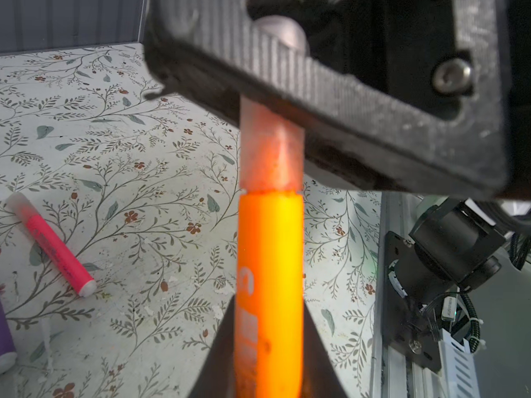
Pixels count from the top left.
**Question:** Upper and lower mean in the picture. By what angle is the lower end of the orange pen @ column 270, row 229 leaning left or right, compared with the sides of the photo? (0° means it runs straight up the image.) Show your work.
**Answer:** Ends: lower column 270, row 397; upper column 270, row 97
Result: 0 degrees

